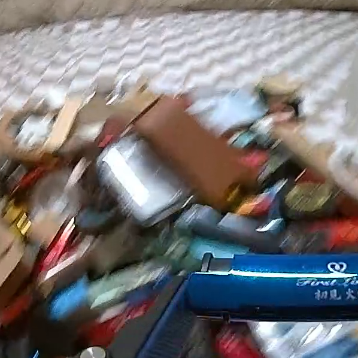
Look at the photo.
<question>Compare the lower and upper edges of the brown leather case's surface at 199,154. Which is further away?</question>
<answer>Upper</answer>
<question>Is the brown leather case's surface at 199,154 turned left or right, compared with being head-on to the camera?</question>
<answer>Right</answer>
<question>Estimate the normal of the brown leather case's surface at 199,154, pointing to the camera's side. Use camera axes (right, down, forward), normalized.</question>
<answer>[0.15, -0.34, -0.93]</answer>
